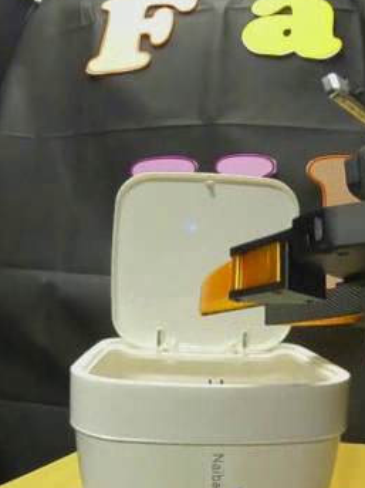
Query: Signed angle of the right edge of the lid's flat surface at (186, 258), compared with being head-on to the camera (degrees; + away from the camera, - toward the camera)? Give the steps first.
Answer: Normal (right, down, forward): [0.02, 0.10, -0.99]
Result: 2
